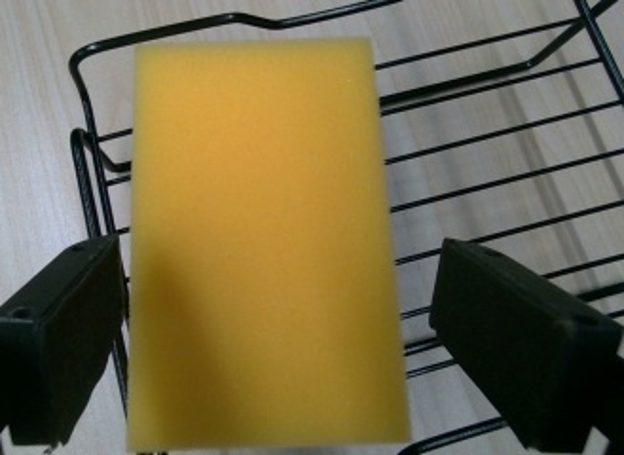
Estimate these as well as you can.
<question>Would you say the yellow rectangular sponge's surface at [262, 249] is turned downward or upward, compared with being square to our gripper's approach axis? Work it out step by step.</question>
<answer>Normal (right, down, forward): (0.16, -0.20, -0.97)
Fingers: (-0.18, -0.31, 0.93)
Result: Up.</answer>
